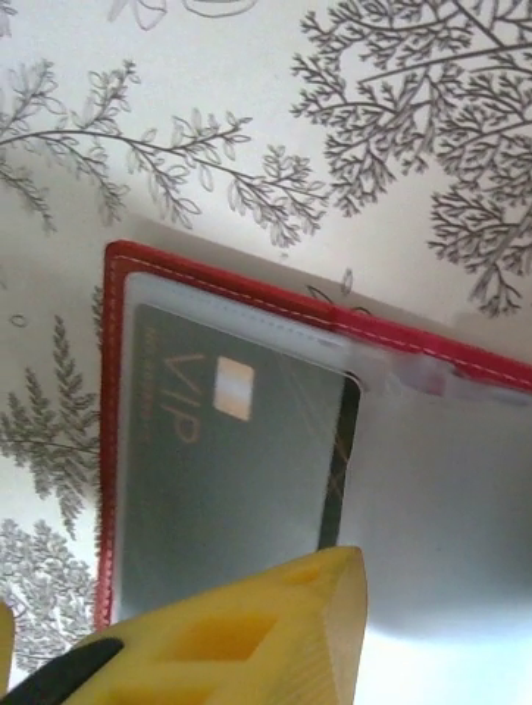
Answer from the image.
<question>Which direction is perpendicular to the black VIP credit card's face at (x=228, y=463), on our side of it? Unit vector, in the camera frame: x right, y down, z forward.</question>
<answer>x=-0.63, y=0.24, z=-0.73</answer>
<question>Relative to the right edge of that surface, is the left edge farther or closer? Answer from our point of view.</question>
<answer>Farther</answer>
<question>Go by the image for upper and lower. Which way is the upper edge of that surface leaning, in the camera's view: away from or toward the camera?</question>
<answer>Toward</answer>
